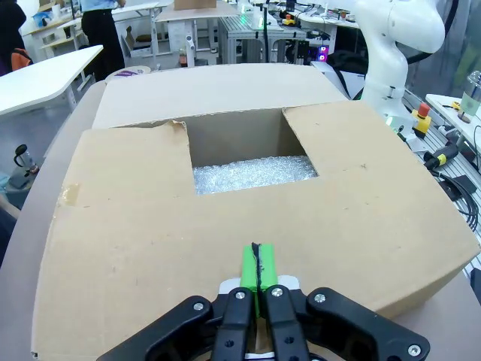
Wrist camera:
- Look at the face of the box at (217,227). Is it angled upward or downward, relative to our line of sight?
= Upward.
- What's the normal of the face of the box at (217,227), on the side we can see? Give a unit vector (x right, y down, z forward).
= (-0.01, -0.77, -0.64)
